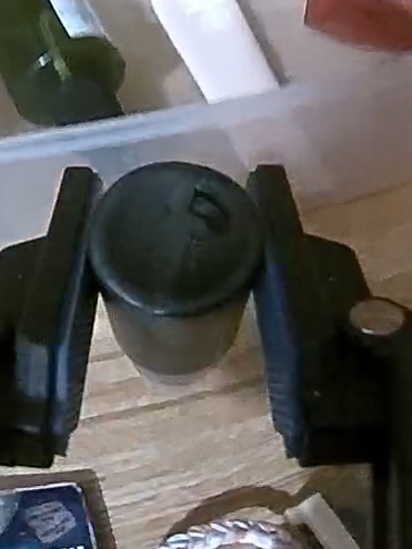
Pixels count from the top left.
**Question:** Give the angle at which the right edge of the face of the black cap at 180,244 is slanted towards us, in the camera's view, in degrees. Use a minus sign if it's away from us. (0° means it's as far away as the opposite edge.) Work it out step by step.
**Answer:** Normal (right, down, forward): [0.06, -0.39, -0.92]
Result: -2

